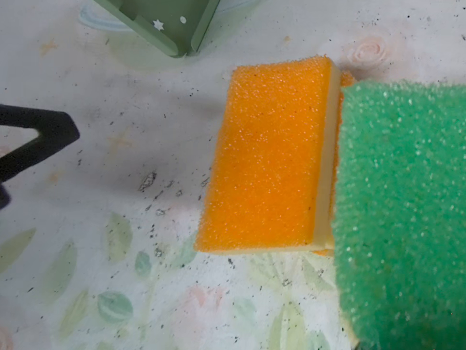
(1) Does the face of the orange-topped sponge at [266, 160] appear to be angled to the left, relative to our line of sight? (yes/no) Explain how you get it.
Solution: Normal (right, down, forward): (-0.63, -0.33, -0.70)
Result: Yes
